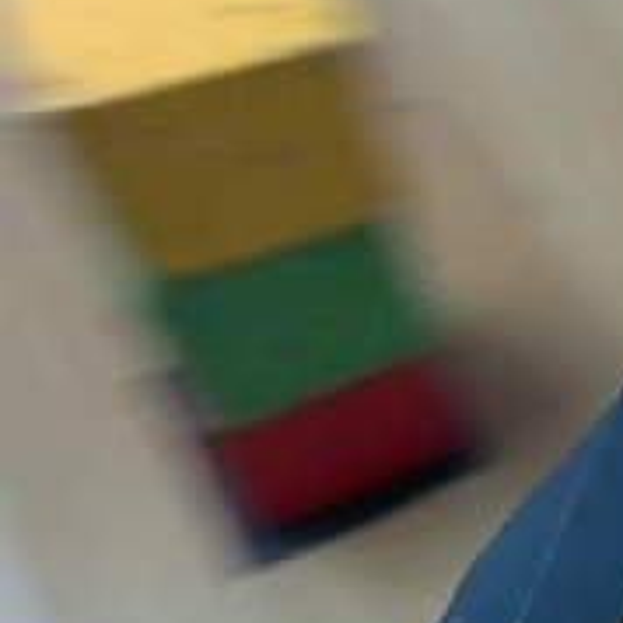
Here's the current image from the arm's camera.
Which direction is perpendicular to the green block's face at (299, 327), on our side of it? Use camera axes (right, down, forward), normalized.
[0.24, 0.69, -0.68]
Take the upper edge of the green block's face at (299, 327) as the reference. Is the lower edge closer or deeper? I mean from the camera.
deeper
